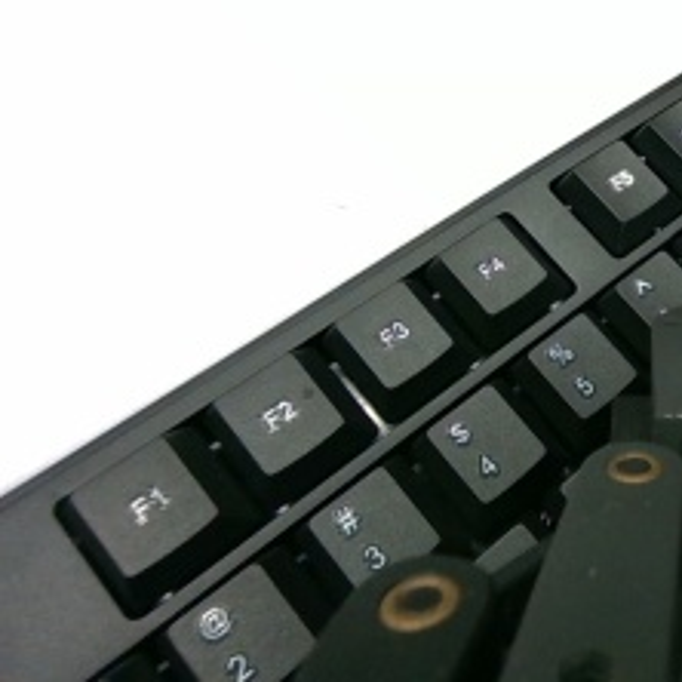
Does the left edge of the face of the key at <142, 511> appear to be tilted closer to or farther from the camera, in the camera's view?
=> farther
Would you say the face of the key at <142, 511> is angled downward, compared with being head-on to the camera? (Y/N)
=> N
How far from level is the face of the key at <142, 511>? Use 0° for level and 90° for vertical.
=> 3 deg
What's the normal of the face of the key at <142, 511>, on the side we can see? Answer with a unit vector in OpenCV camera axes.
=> [-0.22, -0.39, -0.90]
